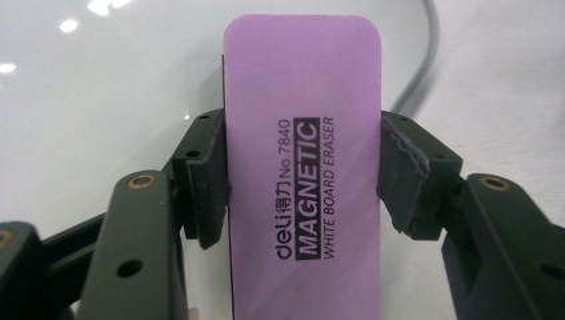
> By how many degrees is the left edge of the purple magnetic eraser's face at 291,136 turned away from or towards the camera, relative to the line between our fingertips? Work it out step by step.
Normal (right, down, forward): x=0.10, y=0.10, z=-0.99
Line between the fingertips: x=1.00, y=0.00, z=0.00
Result: 6° towards
